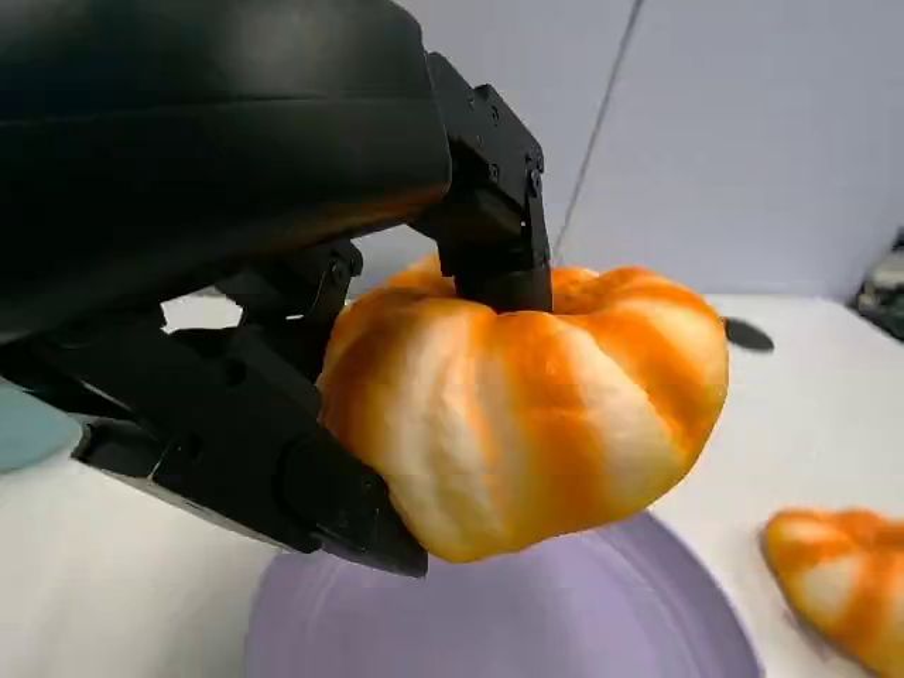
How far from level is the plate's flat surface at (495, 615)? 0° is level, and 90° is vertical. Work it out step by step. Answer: Normal (right, down, forward): (0.16, -0.83, -0.54)
Up: (0.16, -0.83, -0.54)
Result: 0°
